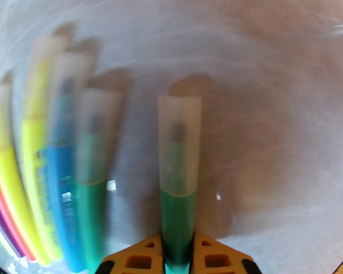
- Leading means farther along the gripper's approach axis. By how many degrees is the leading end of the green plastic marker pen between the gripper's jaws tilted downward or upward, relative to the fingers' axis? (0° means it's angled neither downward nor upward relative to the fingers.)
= 71 degrees up
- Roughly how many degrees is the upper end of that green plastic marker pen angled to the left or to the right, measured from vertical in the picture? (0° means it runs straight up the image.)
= 1 degree right
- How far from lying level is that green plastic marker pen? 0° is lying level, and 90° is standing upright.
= 10 degrees
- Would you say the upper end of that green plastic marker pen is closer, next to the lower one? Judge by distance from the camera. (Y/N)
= Y
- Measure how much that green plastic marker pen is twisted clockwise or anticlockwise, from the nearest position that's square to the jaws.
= 1 degree clockwise
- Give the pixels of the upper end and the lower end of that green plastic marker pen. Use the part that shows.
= (180, 96) and (175, 273)
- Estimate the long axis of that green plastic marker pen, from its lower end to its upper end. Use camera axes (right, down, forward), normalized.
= [0.01, -1.00, -0.08]
